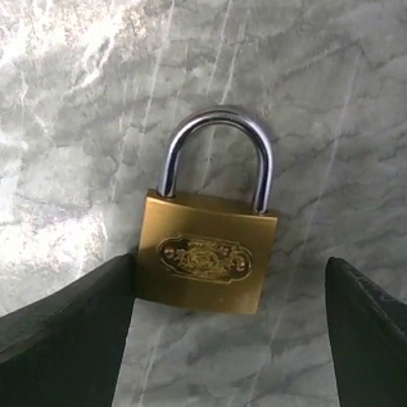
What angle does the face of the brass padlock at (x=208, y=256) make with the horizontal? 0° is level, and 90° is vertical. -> 2 degrees
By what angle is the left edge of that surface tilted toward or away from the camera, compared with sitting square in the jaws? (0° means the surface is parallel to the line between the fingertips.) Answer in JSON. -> {"direction": "toward", "degrees": 1}
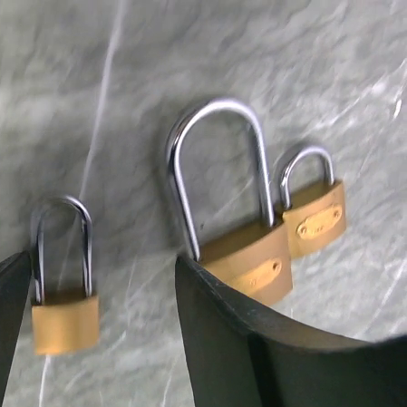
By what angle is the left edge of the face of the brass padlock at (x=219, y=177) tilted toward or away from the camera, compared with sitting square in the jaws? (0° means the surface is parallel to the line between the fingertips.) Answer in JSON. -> {"direction": "toward", "degrees": 17}
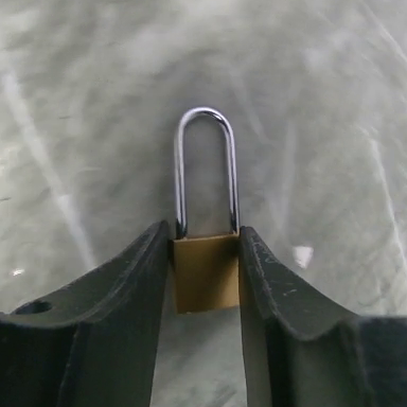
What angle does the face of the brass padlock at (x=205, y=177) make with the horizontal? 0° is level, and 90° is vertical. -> 0 degrees
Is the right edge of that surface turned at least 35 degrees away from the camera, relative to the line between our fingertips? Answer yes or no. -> no
